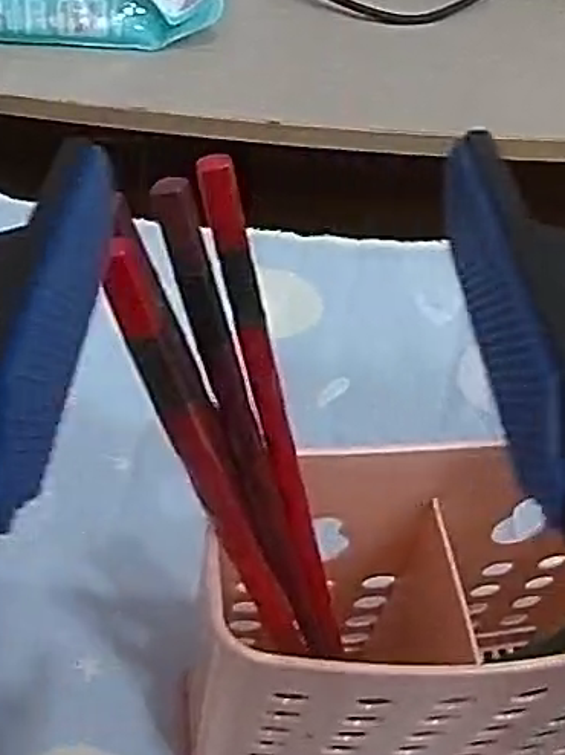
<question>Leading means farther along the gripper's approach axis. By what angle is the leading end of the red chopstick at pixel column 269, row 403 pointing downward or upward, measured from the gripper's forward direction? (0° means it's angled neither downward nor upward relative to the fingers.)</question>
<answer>72° up</answer>
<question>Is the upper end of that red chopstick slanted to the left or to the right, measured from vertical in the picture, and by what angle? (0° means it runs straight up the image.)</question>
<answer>14° left</answer>
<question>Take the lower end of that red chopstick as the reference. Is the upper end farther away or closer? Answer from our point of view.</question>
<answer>closer</answer>
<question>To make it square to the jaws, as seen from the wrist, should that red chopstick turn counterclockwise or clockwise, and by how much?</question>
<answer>turn it 12° CW</answer>
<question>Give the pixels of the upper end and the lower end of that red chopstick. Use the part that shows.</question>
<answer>column 213, row 155 and column 331, row 646</answer>
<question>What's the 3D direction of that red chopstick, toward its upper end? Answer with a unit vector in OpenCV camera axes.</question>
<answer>(-0.19, -0.88, -0.44)</answer>
